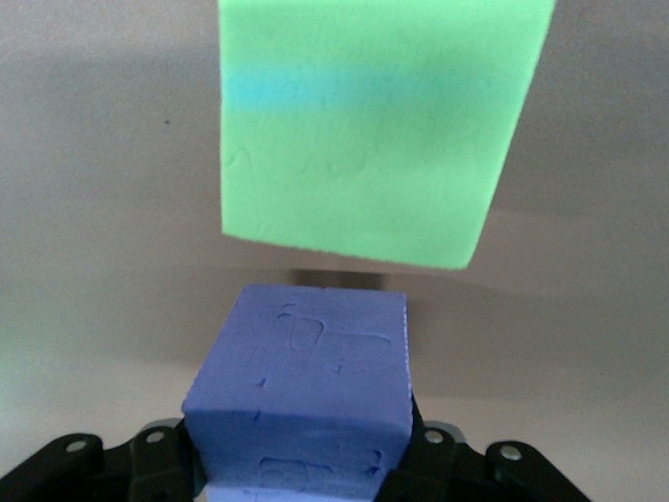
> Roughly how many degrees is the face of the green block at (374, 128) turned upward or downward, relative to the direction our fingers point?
25 deg down
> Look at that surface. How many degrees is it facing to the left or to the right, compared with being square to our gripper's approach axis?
7 deg left
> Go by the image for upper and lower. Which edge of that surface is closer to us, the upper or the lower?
upper
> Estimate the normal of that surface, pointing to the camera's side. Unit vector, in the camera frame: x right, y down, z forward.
x=-0.11, y=0.48, z=-0.87
